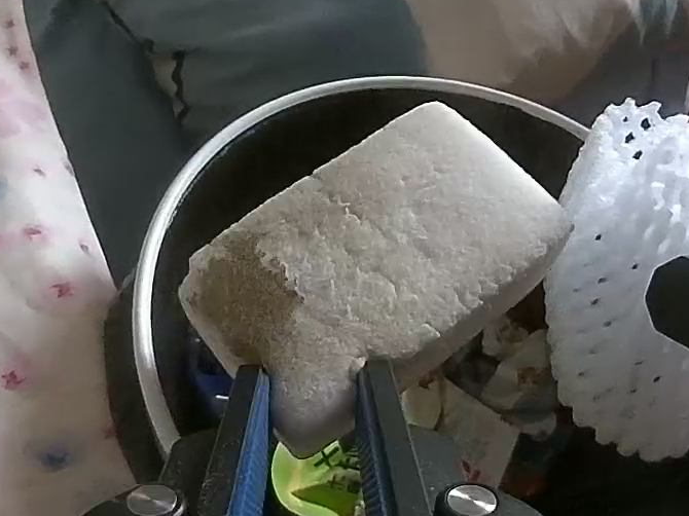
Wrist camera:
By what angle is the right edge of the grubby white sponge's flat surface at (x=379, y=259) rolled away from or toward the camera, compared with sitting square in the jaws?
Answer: 3 degrees toward
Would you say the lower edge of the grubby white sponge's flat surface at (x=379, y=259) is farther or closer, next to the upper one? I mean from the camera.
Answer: closer
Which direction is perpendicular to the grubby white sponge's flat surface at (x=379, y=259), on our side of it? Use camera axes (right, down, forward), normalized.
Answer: (0.01, -0.45, -0.89)
